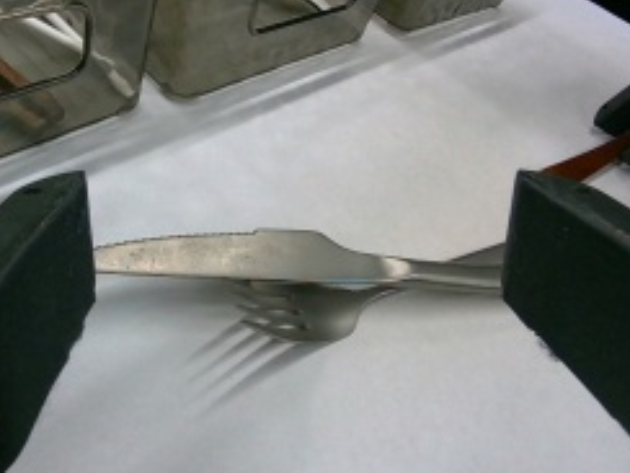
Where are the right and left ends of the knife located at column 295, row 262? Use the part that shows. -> column 505, row 277 and column 97, row 246
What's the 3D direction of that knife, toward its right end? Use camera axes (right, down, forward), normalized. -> [0.89, 0.08, 0.44]
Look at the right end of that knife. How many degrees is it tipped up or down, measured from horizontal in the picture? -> 4 degrees down
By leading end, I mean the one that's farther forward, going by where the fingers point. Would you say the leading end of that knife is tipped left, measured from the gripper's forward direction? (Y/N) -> N
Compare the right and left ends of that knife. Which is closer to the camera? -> left
